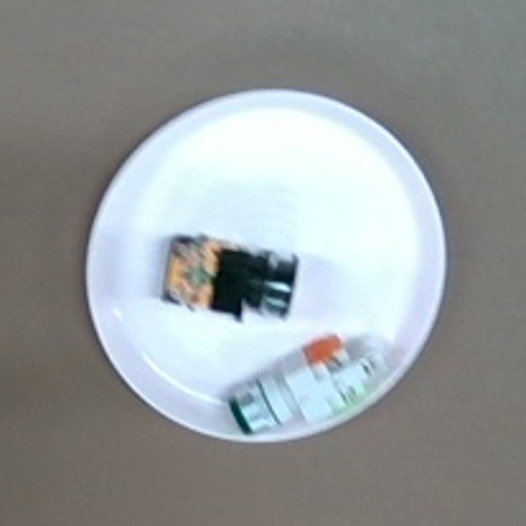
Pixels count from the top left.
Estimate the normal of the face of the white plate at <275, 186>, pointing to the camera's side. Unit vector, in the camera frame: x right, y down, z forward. x=0.07, y=0.20, z=-0.98
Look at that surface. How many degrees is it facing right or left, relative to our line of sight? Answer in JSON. {"direction": "right", "degrees": 5}
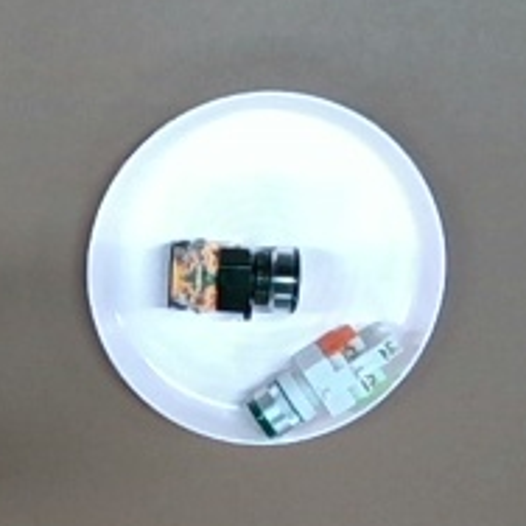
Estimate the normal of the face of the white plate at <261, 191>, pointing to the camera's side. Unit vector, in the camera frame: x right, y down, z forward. x=0.11, y=0.15, z=-0.98
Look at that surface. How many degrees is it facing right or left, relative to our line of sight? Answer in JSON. {"direction": "right", "degrees": 6}
